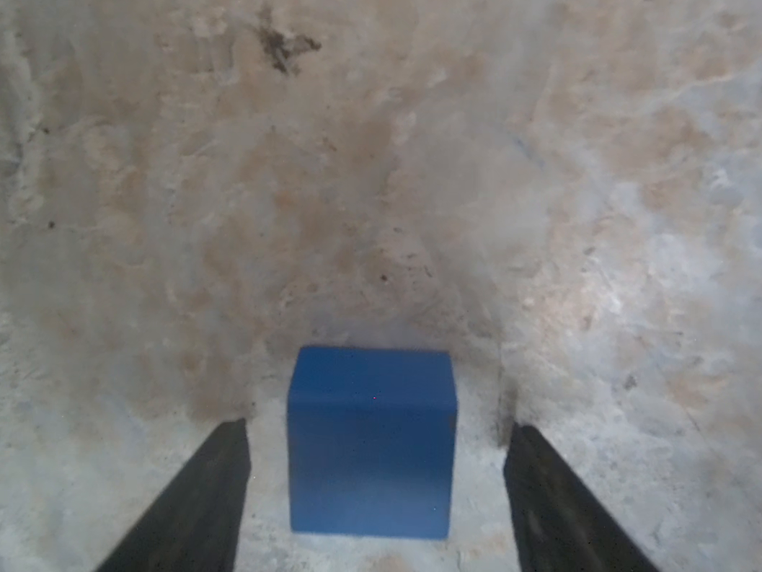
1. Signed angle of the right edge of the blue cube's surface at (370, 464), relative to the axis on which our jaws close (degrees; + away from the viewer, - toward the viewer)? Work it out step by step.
Normal (right, down, forward): [-0.01, 0.43, -0.90]
Line between the fingertips: [1.00, -0.01, 0.02]
Result: -2
